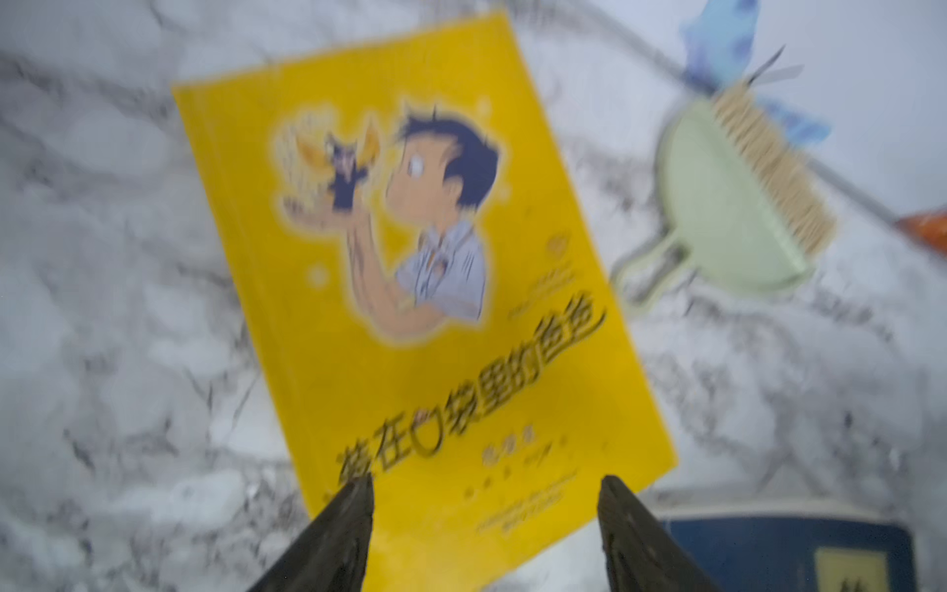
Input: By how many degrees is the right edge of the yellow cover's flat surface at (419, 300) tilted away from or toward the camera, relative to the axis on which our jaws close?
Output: Away by 14 degrees.
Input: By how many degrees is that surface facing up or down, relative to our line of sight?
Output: Up by 8 degrees.
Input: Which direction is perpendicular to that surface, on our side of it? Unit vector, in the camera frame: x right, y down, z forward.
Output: x=0.23, y=-0.16, z=-0.96
